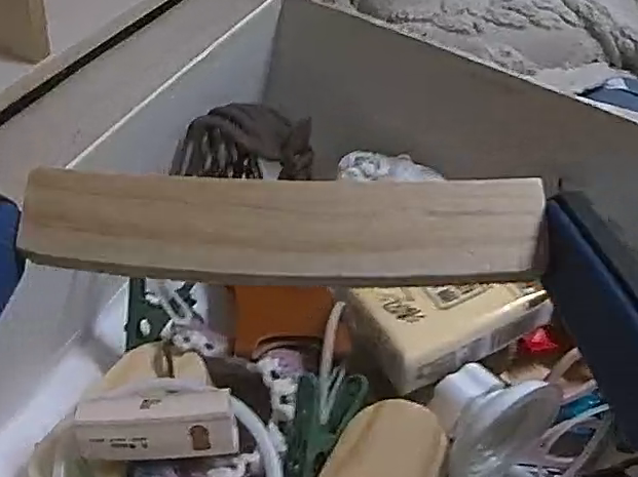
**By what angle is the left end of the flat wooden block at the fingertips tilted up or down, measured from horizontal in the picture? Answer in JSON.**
{"direction": "up", "degrees": 2}

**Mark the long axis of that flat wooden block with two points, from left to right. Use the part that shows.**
(20, 216) and (546, 230)

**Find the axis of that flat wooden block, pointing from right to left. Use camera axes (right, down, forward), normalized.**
x=-1.00, y=-0.02, z=-0.01

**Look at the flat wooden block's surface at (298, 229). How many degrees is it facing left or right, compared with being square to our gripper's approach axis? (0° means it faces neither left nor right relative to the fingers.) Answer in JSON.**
{"direction": "left", "degrees": 6}

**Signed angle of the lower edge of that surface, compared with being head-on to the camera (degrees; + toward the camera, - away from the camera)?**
10

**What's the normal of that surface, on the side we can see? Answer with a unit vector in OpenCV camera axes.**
x=0.01, y=-0.15, z=-0.99

